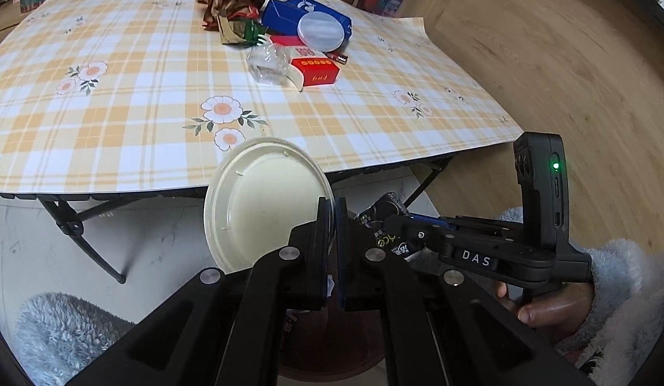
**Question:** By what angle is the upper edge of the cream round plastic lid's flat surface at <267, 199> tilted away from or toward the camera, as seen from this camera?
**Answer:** 4 degrees away

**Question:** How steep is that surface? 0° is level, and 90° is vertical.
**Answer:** 35 degrees

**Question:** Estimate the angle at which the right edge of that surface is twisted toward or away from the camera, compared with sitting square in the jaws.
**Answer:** 0 degrees

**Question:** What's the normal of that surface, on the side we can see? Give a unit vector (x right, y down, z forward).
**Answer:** x=0.03, y=-0.09, z=-1.00

